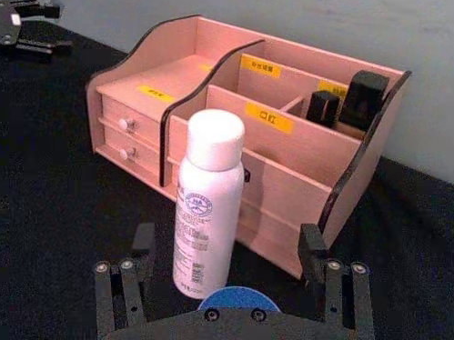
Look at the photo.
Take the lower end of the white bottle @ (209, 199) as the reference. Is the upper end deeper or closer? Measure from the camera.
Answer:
Closer.
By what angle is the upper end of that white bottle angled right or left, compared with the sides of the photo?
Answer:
Right by 5°.
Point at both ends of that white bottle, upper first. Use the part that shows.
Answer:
(217, 109) and (201, 299)
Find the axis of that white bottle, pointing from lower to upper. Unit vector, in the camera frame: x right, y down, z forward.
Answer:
x=0.09, y=-0.82, z=-0.56
